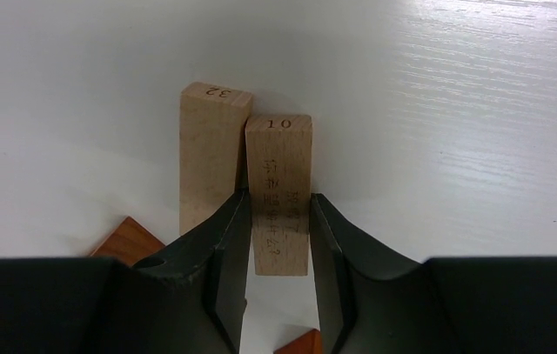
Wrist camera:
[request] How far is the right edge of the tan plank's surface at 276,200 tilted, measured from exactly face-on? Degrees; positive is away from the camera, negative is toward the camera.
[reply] -5
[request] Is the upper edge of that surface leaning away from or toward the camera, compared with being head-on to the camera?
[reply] Toward.
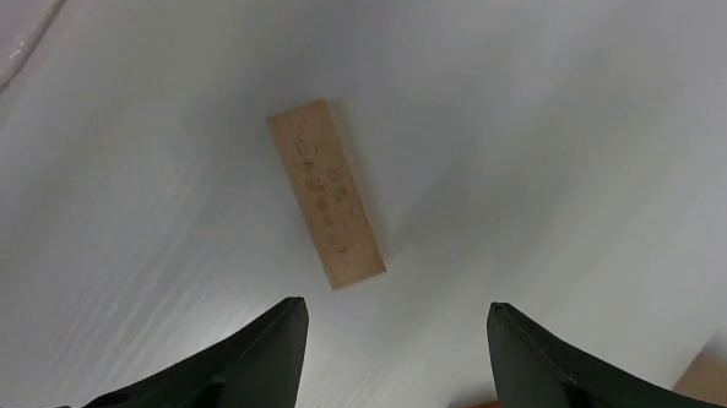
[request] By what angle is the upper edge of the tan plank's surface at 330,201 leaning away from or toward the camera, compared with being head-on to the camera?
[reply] Toward by 5°.
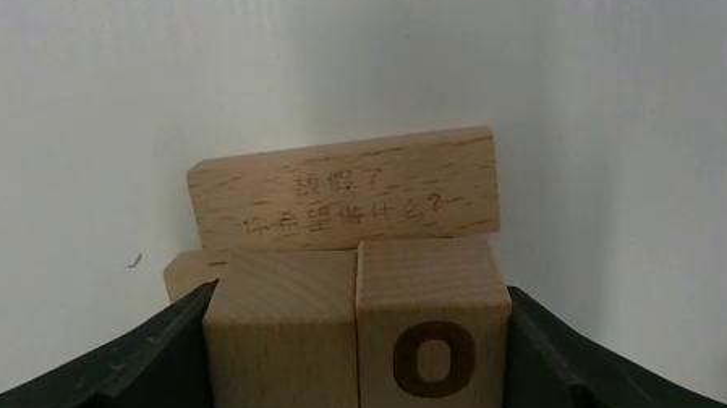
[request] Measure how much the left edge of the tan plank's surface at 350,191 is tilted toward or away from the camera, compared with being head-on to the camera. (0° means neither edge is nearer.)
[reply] Away by 6°.
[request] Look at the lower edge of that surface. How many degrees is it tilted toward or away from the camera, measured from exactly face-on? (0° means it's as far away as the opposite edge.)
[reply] Away by 10°.
